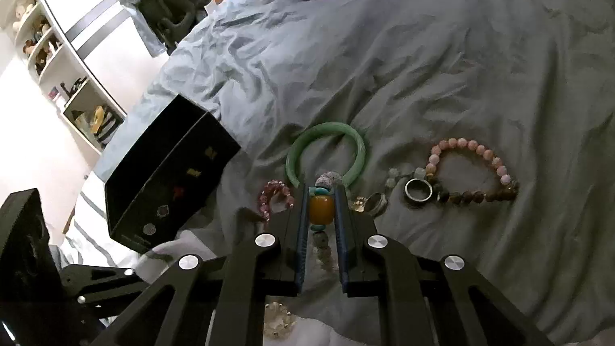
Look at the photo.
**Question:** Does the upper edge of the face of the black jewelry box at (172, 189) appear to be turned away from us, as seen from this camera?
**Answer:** no

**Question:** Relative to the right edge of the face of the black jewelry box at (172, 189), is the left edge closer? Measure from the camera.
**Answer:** yes

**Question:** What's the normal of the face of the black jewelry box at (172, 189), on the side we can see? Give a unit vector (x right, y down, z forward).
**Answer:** [0.66, 0.37, -0.65]

